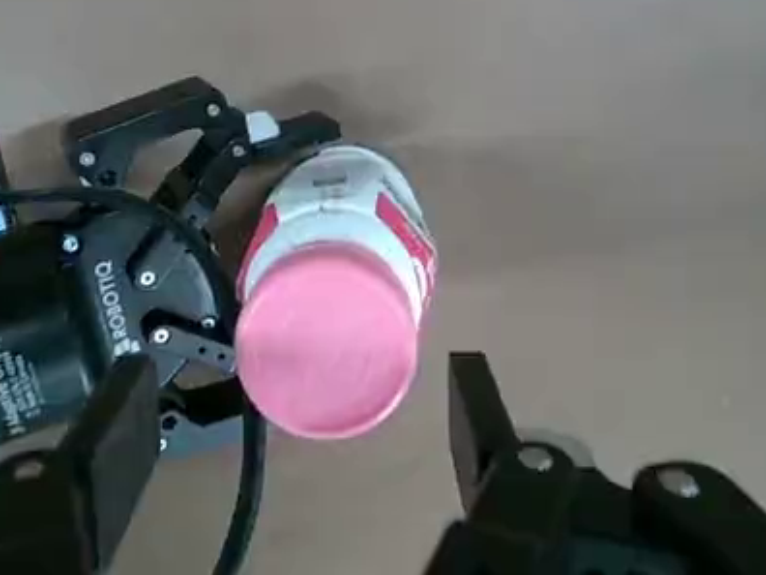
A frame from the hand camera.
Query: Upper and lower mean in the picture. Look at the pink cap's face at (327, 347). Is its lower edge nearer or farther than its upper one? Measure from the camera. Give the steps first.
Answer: Normal (right, down, forward): [0.07, 0.09, -0.99]
Result: Farther.
